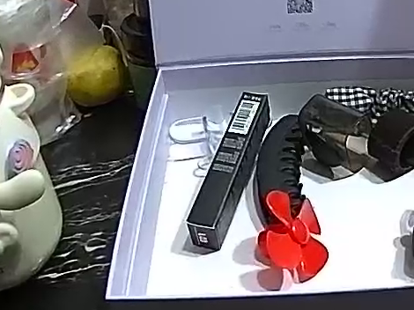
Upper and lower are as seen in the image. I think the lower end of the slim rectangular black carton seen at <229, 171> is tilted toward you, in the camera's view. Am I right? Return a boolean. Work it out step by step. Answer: Ends: lower <199, 251>; upper <260, 92>
Axis, upper to lower (right, down, forward): x=-0.32, y=0.75, z=-0.58
Result: True
